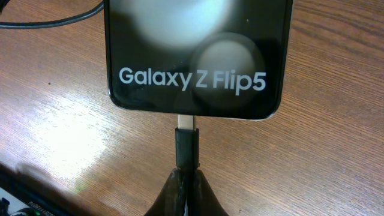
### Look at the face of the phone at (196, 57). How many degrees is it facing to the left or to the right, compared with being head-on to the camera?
to the left by 6°

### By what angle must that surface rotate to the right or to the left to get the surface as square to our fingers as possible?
turn it to the right by 8°

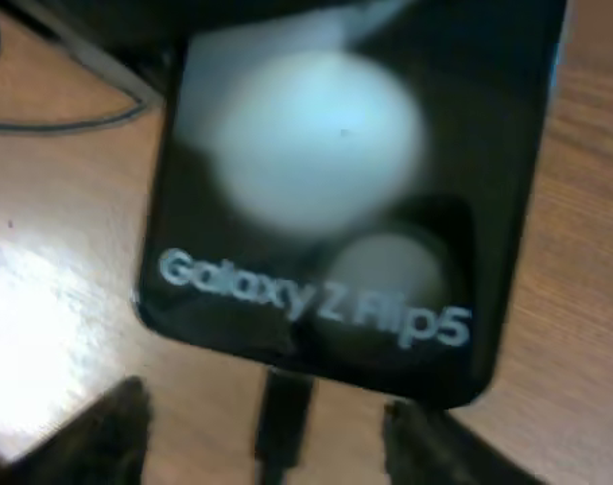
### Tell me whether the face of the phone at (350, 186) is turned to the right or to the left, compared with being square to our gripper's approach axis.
to the left

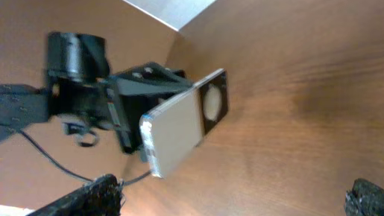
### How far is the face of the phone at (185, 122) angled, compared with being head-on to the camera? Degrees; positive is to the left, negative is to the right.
-57

